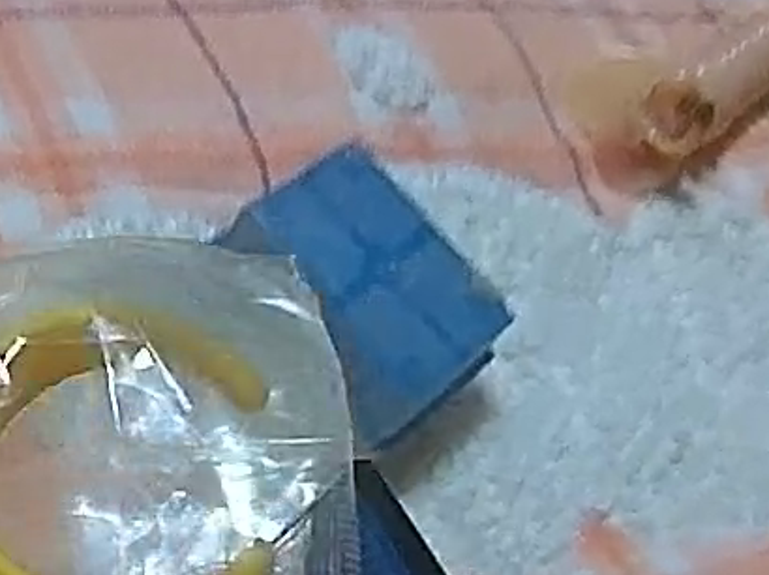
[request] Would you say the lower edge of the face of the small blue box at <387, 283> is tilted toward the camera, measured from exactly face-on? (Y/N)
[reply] Y
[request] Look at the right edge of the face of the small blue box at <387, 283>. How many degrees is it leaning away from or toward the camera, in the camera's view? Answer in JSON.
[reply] {"direction": "away", "degrees": 27}
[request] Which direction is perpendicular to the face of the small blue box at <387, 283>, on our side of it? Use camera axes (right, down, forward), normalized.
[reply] (0.40, -0.48, -0.78)
